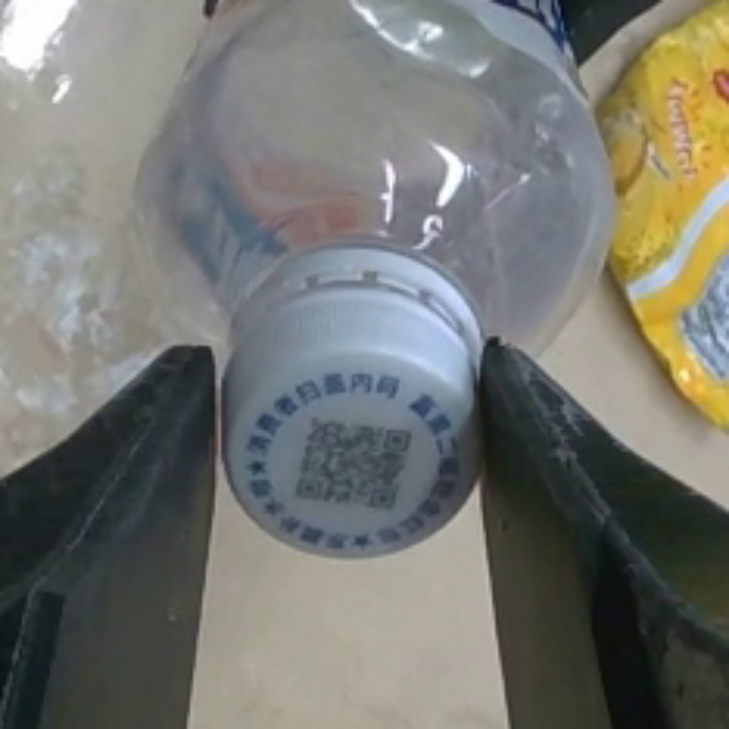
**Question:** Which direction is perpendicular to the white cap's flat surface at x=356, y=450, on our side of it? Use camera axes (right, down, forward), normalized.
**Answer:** x=0.08, y=0.49, z=-0.87

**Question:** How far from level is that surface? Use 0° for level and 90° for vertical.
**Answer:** 35 degrees

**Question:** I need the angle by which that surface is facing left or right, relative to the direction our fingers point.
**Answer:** 5 degrees right

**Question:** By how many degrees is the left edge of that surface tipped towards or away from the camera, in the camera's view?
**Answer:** 5 degrees towards the camera

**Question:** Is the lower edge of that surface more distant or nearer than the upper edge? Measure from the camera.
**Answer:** more distant

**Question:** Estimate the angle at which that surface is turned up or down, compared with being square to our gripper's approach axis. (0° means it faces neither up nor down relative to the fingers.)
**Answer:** 27 degrees up

